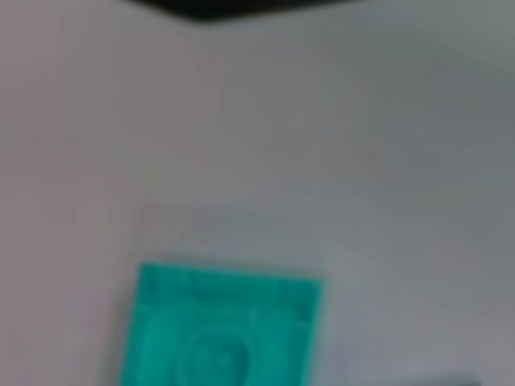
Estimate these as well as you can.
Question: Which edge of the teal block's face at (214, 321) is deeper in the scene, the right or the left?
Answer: the left edge

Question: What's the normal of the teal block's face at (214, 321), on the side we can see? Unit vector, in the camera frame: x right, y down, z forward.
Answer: x=-0.17, y=-0.02, z=-0.98

